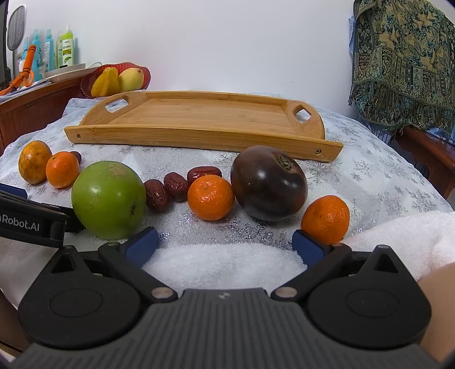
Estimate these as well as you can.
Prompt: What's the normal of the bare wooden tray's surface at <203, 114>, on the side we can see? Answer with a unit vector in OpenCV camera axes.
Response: [0.06, -0.83, -0.56]

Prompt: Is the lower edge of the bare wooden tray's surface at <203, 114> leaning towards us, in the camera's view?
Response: yes

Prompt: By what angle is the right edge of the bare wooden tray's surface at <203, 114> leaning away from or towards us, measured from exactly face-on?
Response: away by 3 degrees

